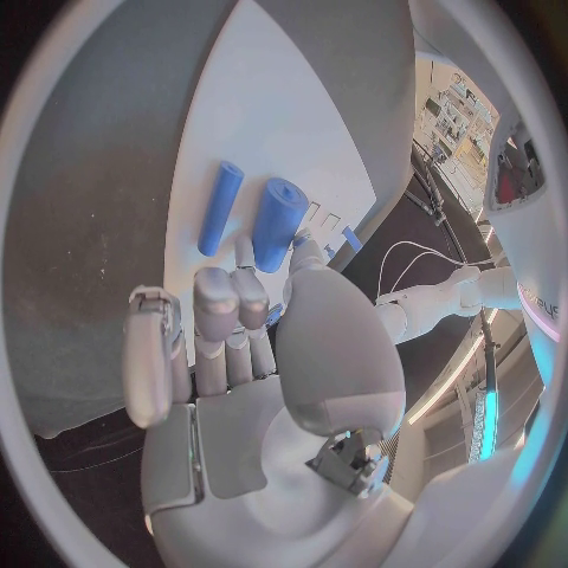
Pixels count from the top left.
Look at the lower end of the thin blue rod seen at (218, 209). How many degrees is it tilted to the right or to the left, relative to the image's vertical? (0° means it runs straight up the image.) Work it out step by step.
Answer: Ends: lower (205, 255); upper (234, 164)
Result: left by 18 degrees
